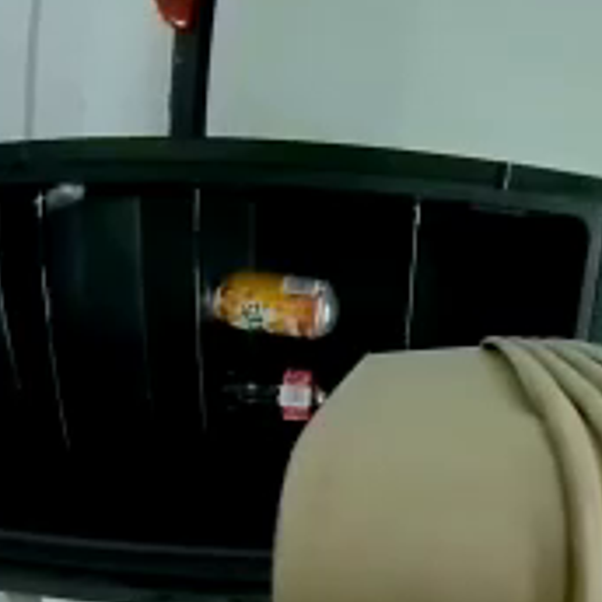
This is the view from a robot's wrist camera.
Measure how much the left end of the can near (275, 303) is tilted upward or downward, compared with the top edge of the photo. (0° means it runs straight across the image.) 6 degrees up
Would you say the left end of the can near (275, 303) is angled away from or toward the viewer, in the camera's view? Away
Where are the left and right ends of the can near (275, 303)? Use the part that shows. (211, 296) and (338, 310)
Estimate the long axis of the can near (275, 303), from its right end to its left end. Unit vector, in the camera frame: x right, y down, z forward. x=-0.98, y=-0.11, z=0.15
